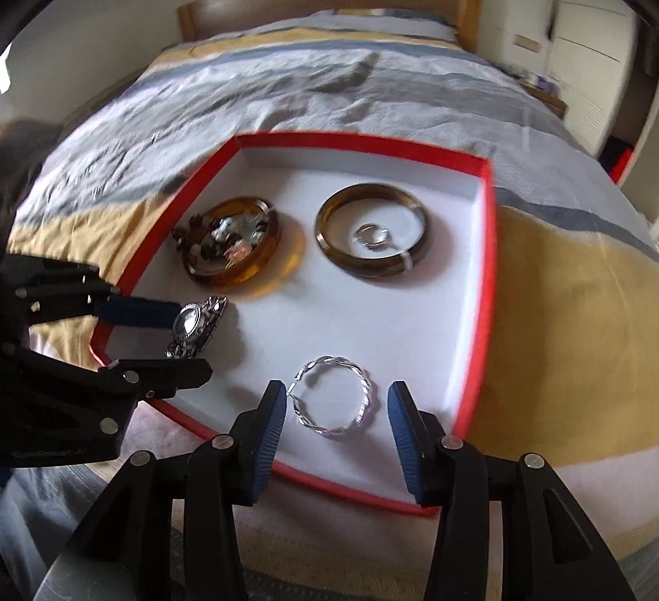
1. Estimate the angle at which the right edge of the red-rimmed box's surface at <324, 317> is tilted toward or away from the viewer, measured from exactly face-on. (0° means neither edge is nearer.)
8° toward the viewer
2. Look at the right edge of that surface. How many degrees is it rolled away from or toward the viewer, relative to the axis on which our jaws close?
5° toward the viewer
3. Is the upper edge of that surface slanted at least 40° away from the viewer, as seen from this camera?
nope
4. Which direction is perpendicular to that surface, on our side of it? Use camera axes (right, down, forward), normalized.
[-0.11, -0.48, -0.87]
